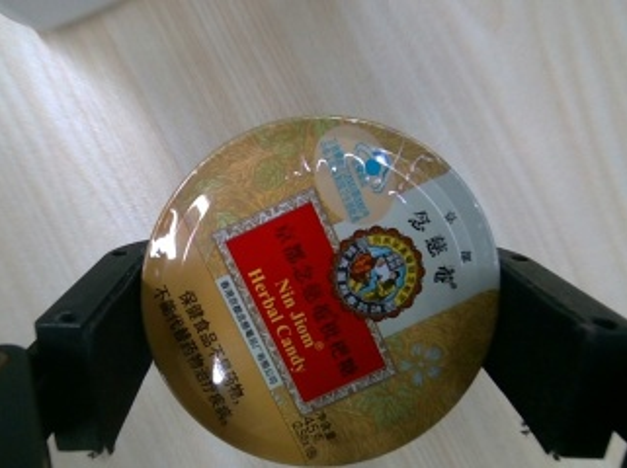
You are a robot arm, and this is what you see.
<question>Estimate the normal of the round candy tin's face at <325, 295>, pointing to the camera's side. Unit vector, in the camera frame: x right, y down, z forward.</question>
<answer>x=0.10, y=0.10, z=-0.99</answer>
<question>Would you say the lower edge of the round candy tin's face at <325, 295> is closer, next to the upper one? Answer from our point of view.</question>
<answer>No</answer>
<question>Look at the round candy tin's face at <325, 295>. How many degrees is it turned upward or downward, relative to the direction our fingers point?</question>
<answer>Up by 12 degrees</answer>
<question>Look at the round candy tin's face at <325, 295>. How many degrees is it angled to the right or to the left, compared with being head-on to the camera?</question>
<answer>Right by 8 degrees</answer>
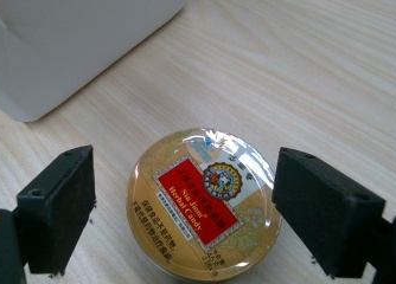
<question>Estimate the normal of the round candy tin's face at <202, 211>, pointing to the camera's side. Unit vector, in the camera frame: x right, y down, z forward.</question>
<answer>x=0.06, y=-0.45, z=-0.89</answer>
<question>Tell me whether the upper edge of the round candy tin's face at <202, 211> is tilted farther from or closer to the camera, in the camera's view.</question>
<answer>Farther</answer>
